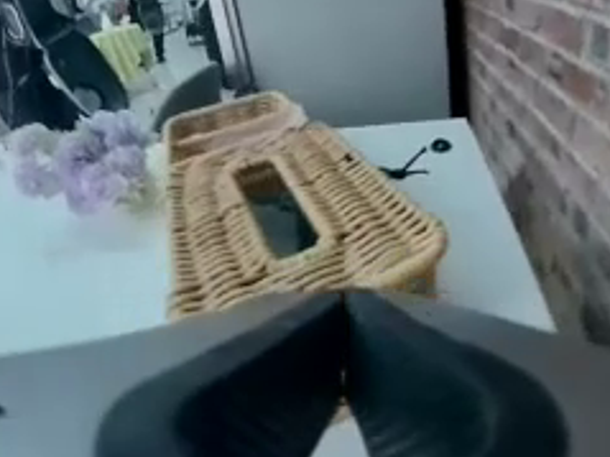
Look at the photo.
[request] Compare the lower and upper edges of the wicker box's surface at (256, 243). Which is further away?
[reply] The upper edge
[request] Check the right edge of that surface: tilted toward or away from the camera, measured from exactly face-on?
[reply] Toward the camera
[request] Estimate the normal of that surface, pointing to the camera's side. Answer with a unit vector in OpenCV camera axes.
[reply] x=-0.18, y=-0.73, z=-0.67
